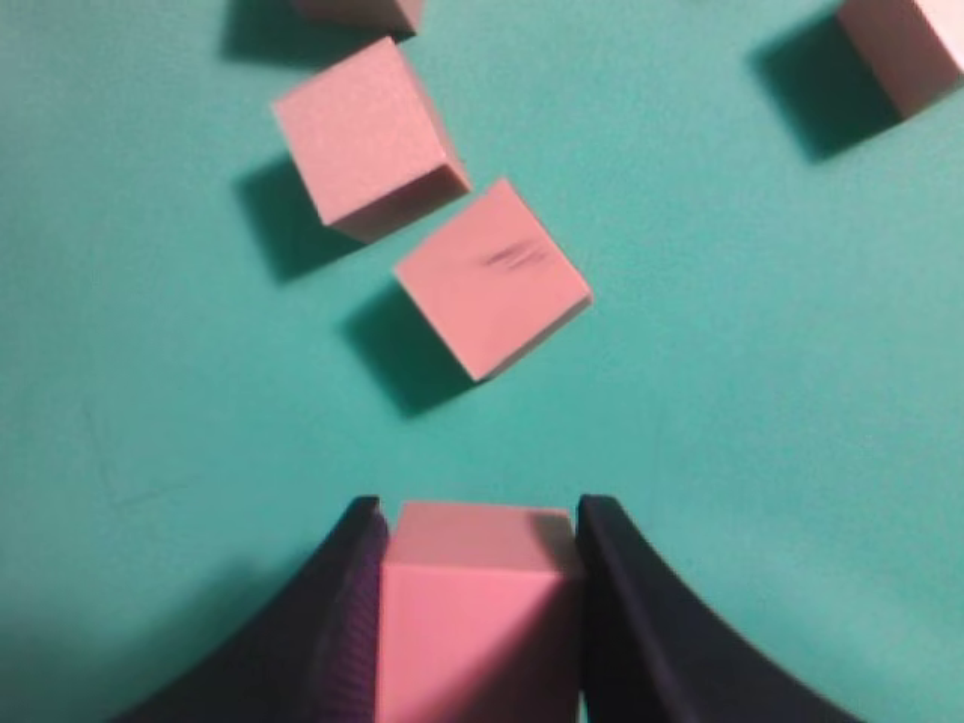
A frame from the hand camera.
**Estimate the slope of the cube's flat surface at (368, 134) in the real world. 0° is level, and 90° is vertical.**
1 degree

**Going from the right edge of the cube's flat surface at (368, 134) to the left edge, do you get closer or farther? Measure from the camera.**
Farther

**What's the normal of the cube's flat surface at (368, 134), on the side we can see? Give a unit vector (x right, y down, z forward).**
x=-0.19, y=0.00, z=-0.98

